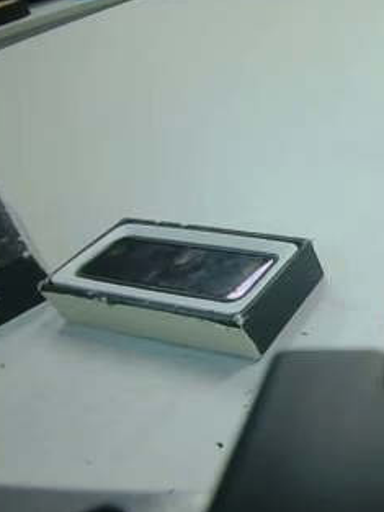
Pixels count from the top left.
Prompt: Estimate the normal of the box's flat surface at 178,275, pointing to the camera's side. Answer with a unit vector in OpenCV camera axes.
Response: (-0.43, -0.75, -0.51)

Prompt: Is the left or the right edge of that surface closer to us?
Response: right

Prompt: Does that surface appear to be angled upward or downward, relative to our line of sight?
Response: up

